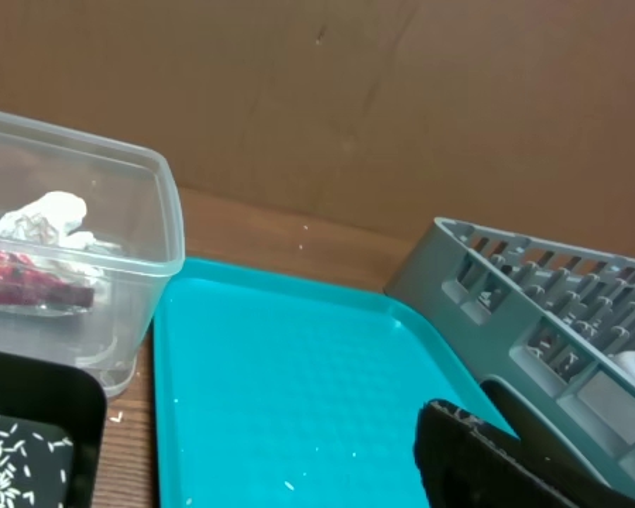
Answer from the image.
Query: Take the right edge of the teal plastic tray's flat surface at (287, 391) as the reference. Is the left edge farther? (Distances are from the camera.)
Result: no
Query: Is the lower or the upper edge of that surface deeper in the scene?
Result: the upper edge
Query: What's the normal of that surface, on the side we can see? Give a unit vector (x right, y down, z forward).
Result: (0.41, -0.81, -0.41)
